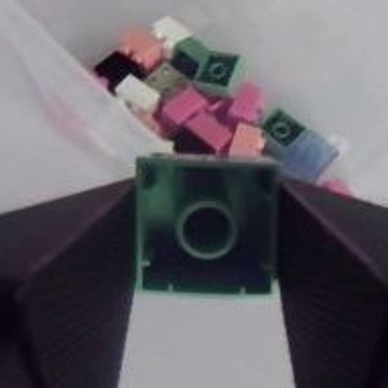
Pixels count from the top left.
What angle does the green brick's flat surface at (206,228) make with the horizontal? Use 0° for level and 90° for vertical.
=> 36°.
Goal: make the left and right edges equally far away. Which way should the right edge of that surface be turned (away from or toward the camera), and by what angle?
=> Turn it 2° away from the camera.
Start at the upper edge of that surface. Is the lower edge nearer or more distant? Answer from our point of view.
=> More distant.
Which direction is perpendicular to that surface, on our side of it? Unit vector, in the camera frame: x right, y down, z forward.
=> (-0.07, 0.20, -0.98)
